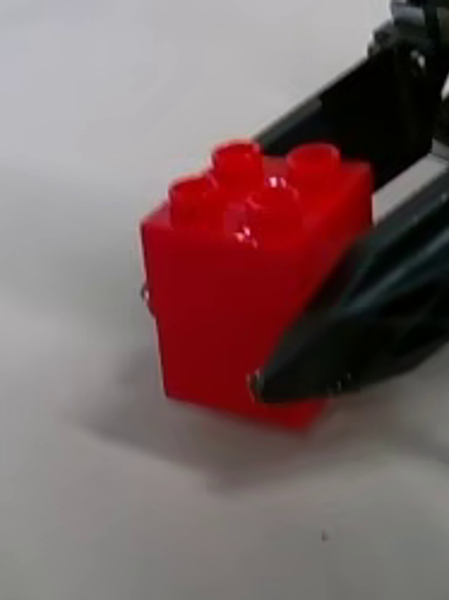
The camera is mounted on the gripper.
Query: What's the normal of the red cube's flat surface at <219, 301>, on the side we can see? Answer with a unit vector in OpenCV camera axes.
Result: [-0.40, 0.50, -0.77]
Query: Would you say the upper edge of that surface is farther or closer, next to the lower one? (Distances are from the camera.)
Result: closer
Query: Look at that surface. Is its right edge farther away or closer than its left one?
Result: closer
